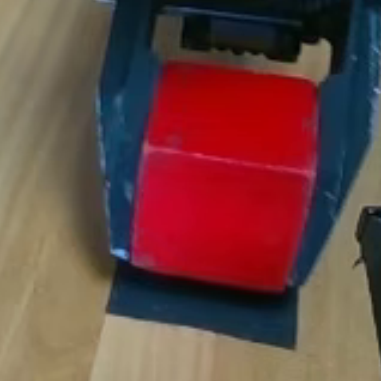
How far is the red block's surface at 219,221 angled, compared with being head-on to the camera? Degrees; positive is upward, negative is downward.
-33
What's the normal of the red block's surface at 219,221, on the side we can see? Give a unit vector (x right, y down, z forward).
(-0.14, 0.52, -0.84)
